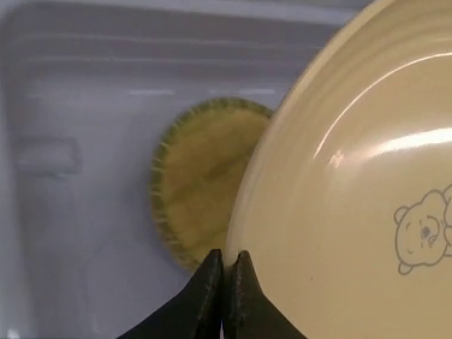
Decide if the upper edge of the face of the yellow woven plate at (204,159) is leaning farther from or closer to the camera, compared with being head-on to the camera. farther from the camera
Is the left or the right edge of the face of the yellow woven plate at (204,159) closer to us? the left edge
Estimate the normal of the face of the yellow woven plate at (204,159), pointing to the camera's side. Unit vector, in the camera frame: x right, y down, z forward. x=0.49, y=-0.19, z=-0.85
